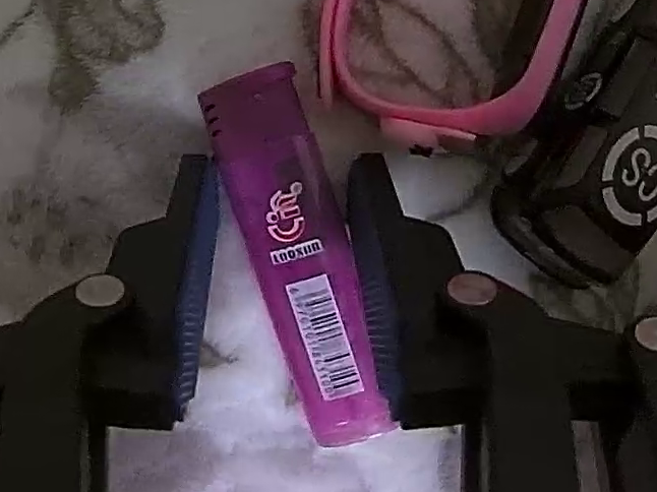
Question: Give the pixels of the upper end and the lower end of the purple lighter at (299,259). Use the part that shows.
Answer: (241,73) and (359,441)

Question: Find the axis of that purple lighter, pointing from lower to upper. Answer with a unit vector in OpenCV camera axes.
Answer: x=-0.30, y=-0.94, z=-0.17

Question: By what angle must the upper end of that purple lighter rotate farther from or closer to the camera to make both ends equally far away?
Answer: turn it 11 degrees farther from the camera

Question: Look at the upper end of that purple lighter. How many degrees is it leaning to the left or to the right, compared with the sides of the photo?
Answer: 18 degrees left

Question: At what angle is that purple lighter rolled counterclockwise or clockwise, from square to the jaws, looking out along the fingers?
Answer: 20 degrees CCW

